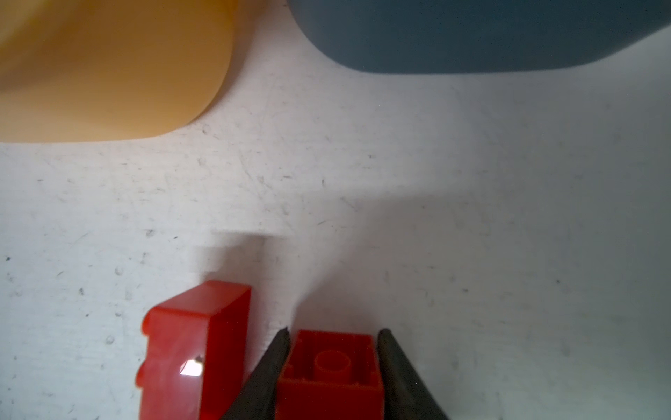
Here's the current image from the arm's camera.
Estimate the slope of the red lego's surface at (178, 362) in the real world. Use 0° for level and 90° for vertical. 2 deg
